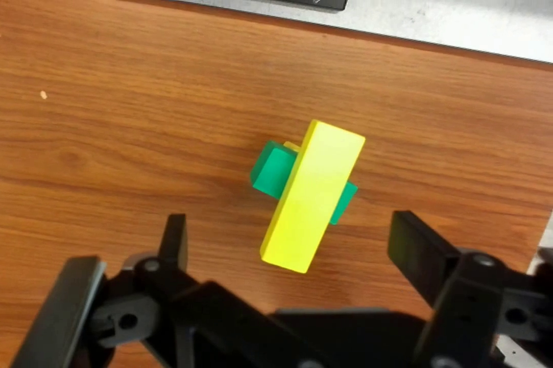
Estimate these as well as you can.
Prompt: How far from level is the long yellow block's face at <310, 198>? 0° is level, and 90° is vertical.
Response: 1 degree

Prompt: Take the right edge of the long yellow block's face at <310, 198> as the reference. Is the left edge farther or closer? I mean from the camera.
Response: Closer

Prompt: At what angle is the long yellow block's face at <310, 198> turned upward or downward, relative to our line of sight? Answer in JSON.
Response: {"direction": "down", "degrees": 17}

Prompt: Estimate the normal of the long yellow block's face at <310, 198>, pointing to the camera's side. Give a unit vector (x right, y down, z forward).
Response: (0.11, 0.26, -0.96)

